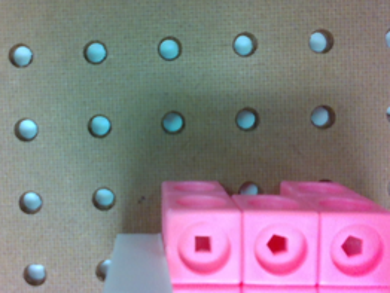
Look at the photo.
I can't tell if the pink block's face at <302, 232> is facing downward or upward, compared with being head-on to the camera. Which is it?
Downward
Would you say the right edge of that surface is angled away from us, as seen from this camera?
Yes
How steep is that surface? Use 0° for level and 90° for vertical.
4 degrees
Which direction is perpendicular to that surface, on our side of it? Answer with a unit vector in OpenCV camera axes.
(0.15, 0.11, -0.98)
